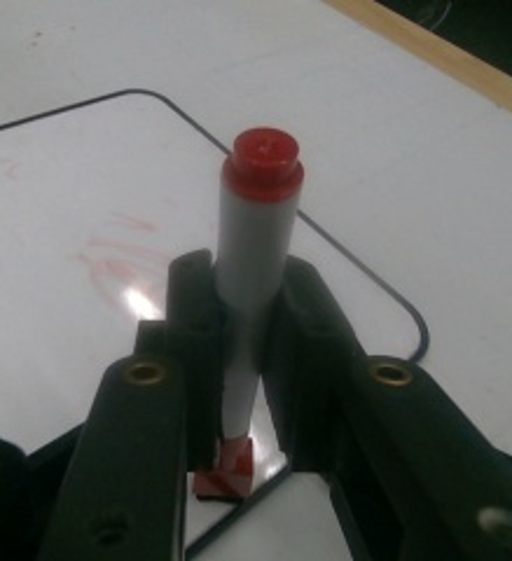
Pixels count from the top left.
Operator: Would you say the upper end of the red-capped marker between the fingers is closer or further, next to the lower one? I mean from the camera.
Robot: Closer.
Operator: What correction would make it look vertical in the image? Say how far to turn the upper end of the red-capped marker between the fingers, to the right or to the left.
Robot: Turn it left by 6°.
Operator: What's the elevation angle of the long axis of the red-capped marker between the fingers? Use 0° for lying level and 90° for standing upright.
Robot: 77°.
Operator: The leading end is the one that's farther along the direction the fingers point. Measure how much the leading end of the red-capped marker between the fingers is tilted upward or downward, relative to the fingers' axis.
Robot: Down by 67°.
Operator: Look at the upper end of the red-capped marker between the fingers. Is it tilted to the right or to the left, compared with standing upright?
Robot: Left.
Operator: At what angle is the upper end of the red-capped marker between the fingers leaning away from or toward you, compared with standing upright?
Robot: Away by 6°.
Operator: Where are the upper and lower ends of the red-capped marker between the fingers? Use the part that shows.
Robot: <266, 128> and <227, 501>
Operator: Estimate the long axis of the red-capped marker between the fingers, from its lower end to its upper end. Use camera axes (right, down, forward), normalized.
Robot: x=0.08, y=-0.76, z=-0.64
